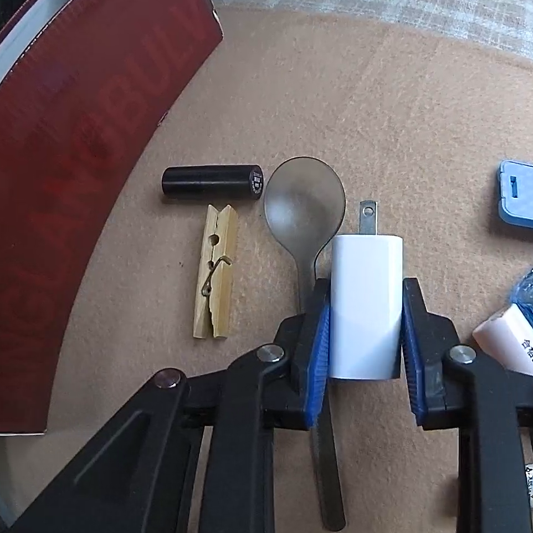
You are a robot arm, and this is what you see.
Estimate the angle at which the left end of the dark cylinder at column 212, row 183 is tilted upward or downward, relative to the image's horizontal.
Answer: 0 degrees
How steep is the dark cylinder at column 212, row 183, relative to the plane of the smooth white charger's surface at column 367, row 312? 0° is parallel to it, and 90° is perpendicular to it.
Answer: 2 degrees
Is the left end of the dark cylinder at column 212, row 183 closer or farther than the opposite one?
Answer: farther
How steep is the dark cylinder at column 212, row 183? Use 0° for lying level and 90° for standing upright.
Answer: 1 degree
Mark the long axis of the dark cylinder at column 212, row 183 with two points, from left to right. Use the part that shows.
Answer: column 162, row 183 and column 264, row 182
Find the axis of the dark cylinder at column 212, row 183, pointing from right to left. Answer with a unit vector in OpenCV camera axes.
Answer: x=-0.94, y=-0.05, z=0.35
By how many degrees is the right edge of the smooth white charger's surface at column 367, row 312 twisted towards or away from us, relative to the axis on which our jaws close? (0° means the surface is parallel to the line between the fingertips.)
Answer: towards by 2 degrees
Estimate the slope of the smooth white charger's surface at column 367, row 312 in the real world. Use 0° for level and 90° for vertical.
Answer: 6 degrees
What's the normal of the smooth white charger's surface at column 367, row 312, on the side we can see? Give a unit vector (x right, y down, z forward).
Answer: x=-0.30, y=-0.14, z=-0.94
